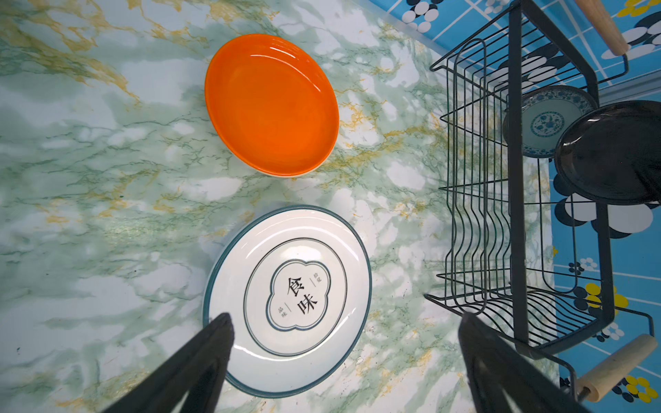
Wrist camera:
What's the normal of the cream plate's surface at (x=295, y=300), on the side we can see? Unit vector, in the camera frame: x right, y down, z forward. [0.44, -0.03, -0.90]
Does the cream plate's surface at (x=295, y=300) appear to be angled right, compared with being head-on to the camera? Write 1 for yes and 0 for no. 1
